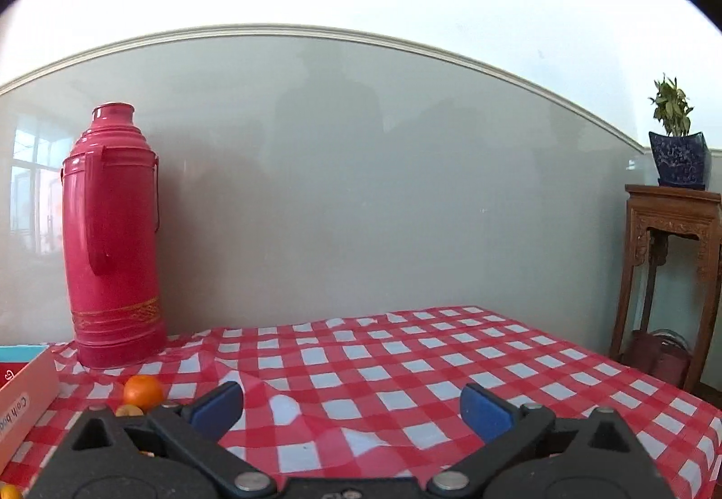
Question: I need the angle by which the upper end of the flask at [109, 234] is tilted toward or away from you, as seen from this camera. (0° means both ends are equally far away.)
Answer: 2° toward

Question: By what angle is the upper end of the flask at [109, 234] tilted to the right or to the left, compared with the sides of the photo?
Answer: 1° left

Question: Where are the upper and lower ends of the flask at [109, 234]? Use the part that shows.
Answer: [120, 102] and [123, 366]

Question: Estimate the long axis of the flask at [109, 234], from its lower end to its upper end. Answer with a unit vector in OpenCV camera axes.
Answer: (0.06, -0.99, -0.09)

